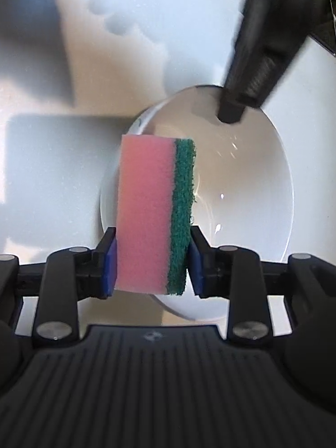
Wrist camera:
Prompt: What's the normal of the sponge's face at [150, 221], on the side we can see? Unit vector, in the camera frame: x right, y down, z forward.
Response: (-0.05, 0.12, -0.99)

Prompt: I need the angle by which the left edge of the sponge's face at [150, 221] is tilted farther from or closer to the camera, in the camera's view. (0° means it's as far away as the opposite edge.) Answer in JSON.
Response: {"direction": "farther", "degrees": 6}

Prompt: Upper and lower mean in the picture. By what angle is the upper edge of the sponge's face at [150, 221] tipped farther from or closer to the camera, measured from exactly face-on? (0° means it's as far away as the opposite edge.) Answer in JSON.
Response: {"direction": "closer", "degrees": 6}

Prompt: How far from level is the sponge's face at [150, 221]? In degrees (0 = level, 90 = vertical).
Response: 38 degrees

